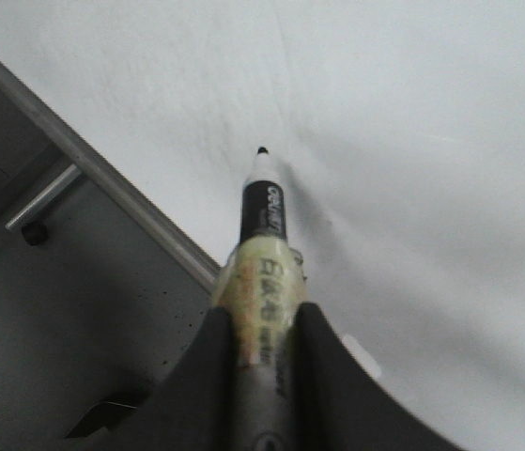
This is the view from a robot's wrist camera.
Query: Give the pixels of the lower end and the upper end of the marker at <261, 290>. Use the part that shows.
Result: <259, 450> and <263, 147>
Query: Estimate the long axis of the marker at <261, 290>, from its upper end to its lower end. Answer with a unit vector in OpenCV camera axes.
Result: (-0.01, 0.63, -0.77)
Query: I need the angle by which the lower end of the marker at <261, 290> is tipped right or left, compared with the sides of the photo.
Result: Left by 1 degree.
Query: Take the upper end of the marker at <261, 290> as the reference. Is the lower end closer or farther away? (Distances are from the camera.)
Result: Closer.
